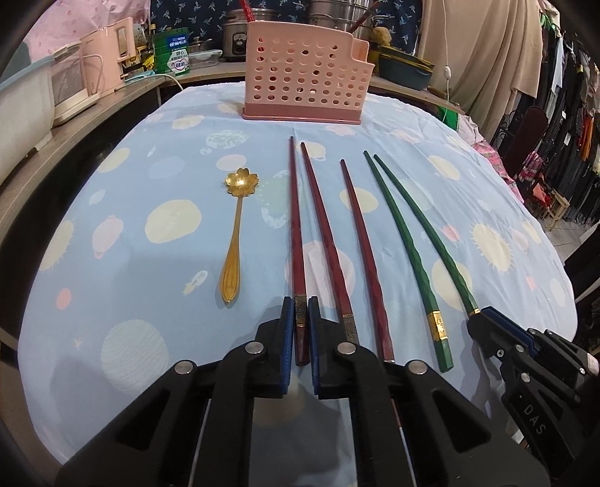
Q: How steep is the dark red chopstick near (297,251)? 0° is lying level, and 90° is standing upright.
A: 1°
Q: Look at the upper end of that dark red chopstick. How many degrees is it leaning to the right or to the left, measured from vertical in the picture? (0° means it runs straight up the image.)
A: to the left by 3°
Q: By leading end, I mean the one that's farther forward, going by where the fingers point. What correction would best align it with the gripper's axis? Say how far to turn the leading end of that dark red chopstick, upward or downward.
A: turn it downward by 36°
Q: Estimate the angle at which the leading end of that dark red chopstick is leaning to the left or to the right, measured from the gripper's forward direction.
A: to the left by 3°
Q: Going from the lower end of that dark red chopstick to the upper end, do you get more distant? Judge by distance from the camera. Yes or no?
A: yes
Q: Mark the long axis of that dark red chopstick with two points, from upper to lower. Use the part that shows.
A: (291,136) and (303,365)
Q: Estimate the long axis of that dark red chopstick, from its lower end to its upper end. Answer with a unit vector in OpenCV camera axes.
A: x=-0.05, y=-0.78, z=0.63
